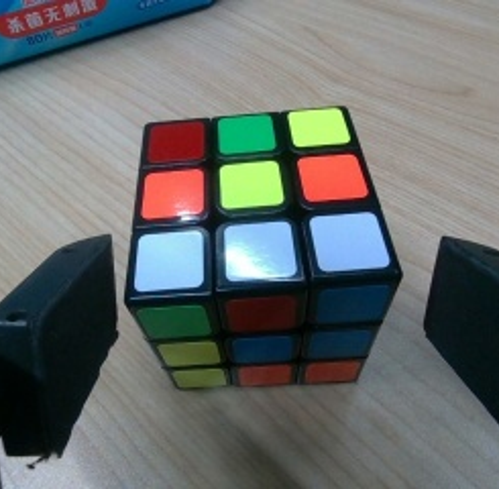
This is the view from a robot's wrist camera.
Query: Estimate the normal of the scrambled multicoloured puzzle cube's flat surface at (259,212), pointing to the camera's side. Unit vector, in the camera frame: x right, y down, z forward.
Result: x=-0.05, y=-0.53, z=-0.85
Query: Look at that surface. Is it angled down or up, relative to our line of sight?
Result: Up
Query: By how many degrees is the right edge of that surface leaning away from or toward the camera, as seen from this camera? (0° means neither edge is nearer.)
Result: Toward the camera by 2°
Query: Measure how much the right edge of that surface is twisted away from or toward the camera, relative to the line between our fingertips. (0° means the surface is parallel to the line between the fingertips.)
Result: Toward the camera by 6°
